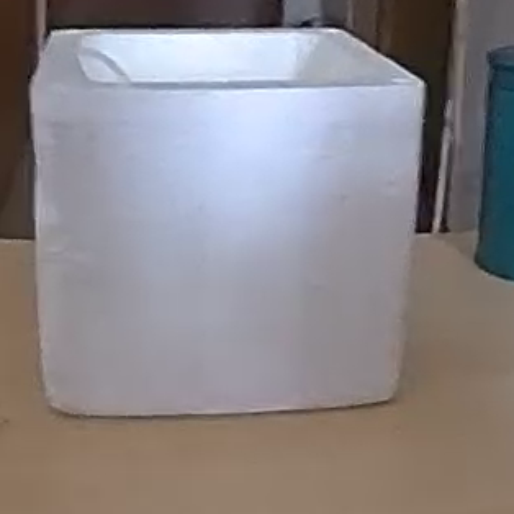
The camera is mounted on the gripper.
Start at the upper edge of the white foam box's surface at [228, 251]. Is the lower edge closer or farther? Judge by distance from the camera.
farther
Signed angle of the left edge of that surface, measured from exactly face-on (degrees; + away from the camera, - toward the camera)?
-7
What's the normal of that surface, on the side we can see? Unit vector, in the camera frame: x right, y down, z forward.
[0.14, 0.36, -0.92]
